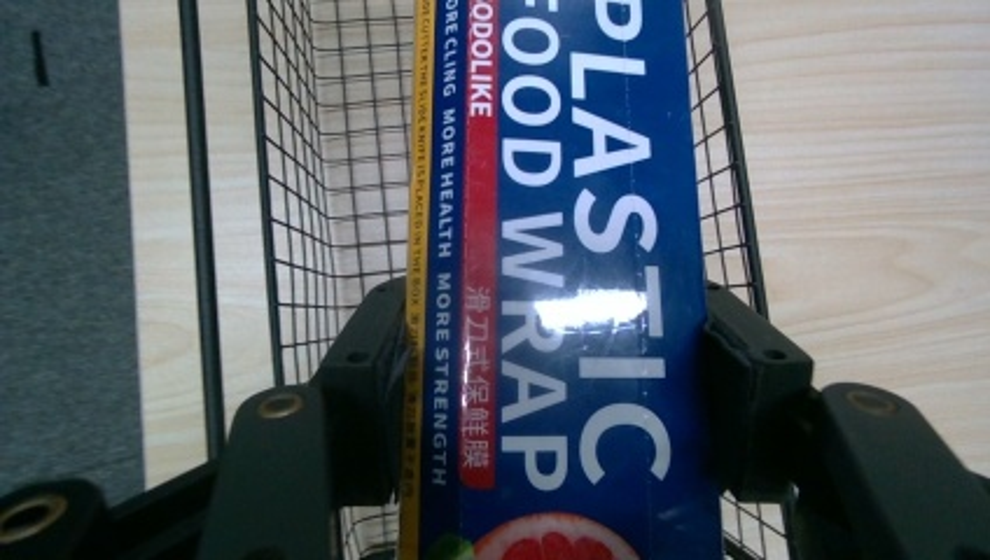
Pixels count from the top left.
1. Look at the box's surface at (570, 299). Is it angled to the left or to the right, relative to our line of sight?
right
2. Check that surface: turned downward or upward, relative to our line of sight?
up
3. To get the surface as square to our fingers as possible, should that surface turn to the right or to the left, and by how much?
turn it left by 8 degrees
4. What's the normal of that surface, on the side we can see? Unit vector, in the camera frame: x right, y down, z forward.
(0.12, -0.20, -0.97)
